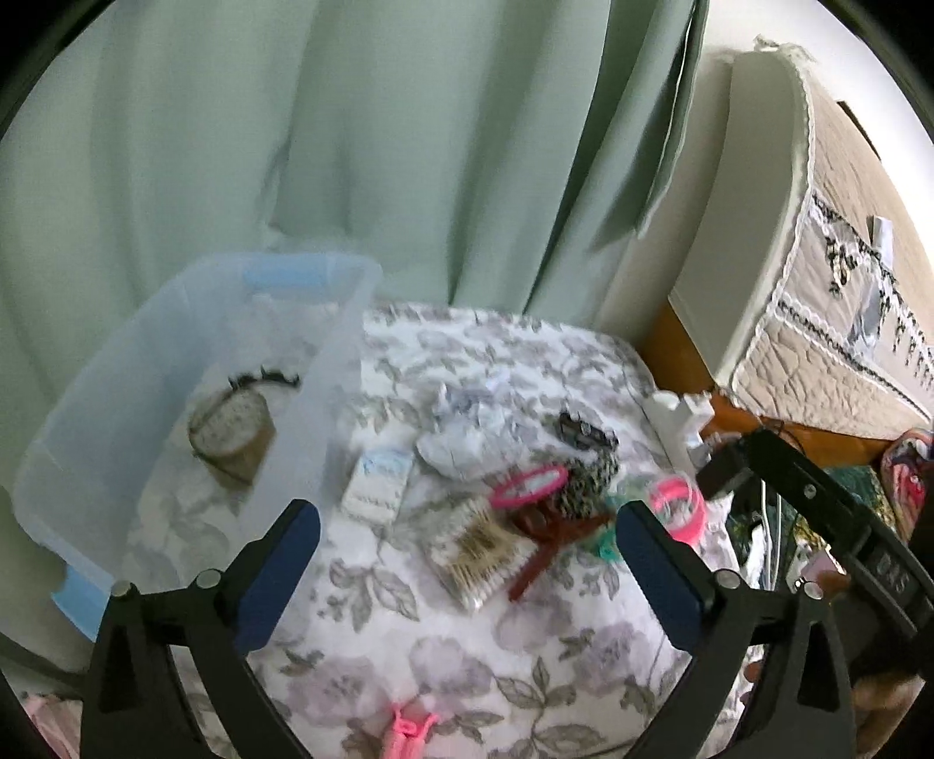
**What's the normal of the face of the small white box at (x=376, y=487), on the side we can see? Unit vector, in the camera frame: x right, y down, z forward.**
[0.15, -0.74, -0.66]

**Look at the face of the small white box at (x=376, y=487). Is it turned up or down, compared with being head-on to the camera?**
Up.

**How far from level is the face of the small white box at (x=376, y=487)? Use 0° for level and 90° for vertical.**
1 degree.

